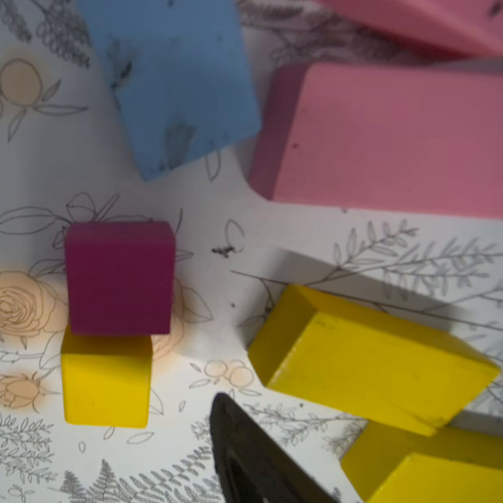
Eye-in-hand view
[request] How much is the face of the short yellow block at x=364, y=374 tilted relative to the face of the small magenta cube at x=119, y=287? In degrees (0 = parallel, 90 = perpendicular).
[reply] 2 deg
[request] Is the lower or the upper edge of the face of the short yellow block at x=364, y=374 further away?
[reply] lower
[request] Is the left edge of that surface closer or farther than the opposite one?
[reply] closer
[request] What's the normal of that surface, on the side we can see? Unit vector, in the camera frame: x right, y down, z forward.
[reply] x=0.37, y=0.41, z=-0.83
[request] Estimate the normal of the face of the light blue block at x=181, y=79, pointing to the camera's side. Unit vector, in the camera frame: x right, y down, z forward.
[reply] x=0.36, y=0.41, z=-0.84
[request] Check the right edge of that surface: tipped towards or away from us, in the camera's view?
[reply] away
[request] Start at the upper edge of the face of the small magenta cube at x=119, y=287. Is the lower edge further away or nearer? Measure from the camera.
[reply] further away
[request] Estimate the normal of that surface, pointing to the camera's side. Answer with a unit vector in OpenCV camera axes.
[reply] x=0.37, y=0.39, z=-0.84
